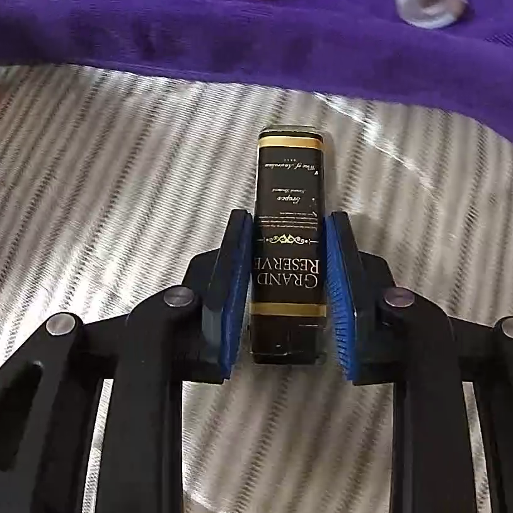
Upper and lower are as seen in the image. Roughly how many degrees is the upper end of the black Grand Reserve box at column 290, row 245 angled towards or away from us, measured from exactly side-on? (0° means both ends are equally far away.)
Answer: 14 degrees away from us
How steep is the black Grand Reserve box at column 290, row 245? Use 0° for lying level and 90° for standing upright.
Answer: 2 degrees
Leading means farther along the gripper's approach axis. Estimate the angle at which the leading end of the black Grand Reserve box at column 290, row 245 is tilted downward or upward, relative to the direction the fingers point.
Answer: 45 degrees upward
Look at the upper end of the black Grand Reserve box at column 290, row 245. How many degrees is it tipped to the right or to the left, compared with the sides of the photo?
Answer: 1 degree to the right
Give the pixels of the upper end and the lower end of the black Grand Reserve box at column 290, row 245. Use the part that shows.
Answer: column 292, row 126 and column 287, row 364
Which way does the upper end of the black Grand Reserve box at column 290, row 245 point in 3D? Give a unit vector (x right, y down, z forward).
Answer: (0.05, -0.98, 0.18)
